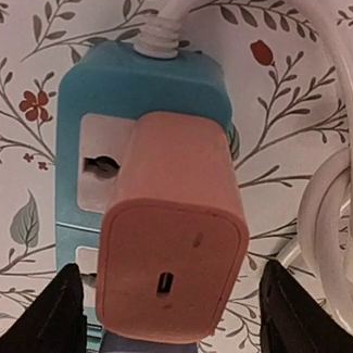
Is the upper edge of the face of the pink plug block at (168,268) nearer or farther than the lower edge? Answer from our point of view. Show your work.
Normal (right, down, forward): x=-0.02, y=0.49, z=-0.87
Result: Nearer
